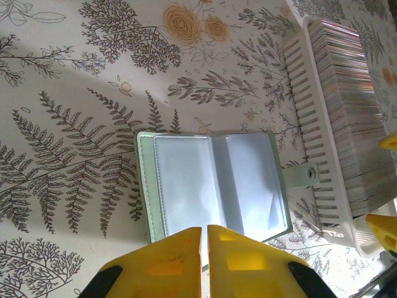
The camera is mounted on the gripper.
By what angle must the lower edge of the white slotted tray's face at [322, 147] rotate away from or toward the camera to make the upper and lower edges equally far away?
Turn it toward the camera by 8 degrees
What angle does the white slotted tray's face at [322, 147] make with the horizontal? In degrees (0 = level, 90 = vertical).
75 degrees
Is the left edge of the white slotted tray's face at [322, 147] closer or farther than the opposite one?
Farther
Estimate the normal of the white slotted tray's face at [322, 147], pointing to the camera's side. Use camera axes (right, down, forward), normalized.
(-0.95, 0.10, -0.29)
